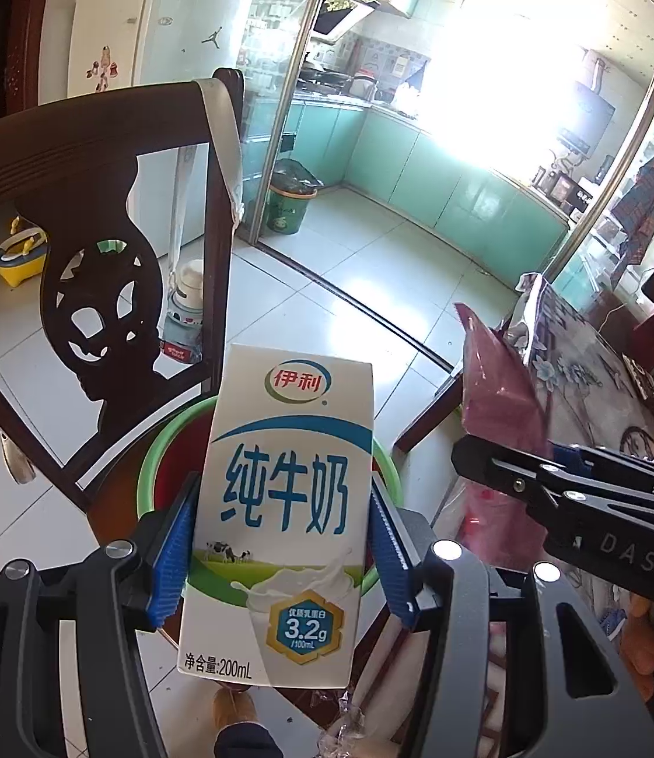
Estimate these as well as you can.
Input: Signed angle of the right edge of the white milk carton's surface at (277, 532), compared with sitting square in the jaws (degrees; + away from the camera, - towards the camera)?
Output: 2
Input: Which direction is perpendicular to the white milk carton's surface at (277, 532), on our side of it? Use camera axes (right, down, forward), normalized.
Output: x=0.16, y=-0.44, z=-0.89
